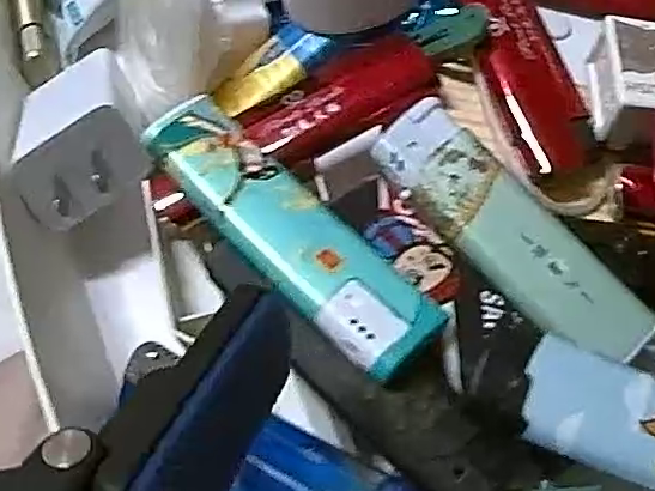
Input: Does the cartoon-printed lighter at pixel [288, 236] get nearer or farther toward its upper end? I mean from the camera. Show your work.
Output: Ends: upper [168, 107]; lower [417, 357]
Axis, lower to upper (right, down, forward): x=-0.68, y=-0.64, z=0.35
Result: farther
